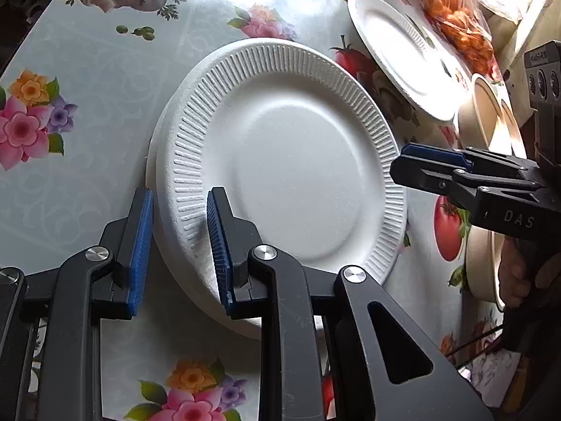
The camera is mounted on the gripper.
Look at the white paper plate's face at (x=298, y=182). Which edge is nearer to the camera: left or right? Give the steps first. Normal (right, down, forward): x=0.53, y=-0.14, z=-0.84
Result: The left edge.
